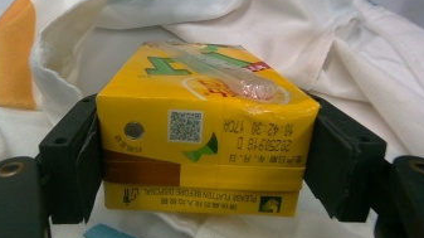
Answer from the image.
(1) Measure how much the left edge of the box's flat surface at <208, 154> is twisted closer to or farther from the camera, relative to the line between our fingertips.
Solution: Farther from the camera by 4°
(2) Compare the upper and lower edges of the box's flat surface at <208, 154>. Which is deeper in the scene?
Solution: The lower edge
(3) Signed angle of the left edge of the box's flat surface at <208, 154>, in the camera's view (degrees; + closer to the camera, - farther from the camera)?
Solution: 3
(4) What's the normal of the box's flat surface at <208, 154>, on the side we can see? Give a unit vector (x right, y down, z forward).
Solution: (0.06, 0.36, -0.93)
